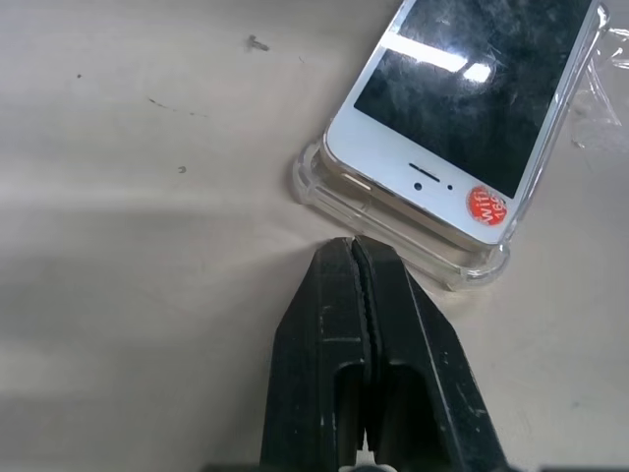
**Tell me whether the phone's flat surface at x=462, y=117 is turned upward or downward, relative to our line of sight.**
Upward

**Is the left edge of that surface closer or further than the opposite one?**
Closer

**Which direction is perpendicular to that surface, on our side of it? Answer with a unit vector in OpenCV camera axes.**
(0.11, -0.28, -0.95)

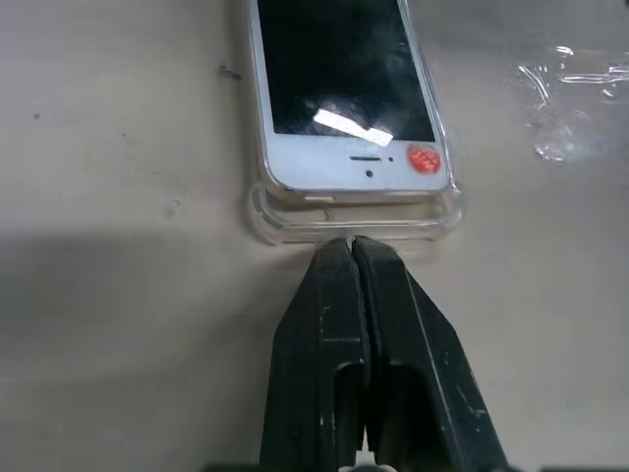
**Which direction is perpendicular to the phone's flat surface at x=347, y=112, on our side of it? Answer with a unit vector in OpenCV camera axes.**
(0.24, -0.33, -0.91)

